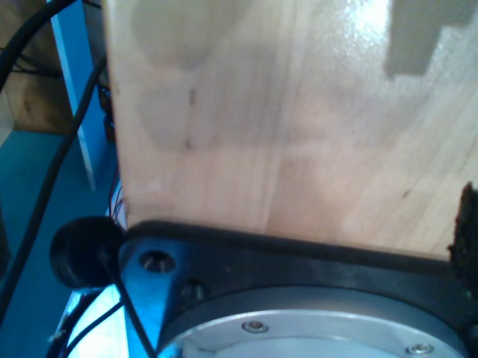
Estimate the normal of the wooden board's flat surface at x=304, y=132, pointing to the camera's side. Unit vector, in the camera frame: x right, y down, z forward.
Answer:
x=-0.08, y=0.68, z=-0.73
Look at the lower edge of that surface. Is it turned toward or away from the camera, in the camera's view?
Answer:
away from the camera
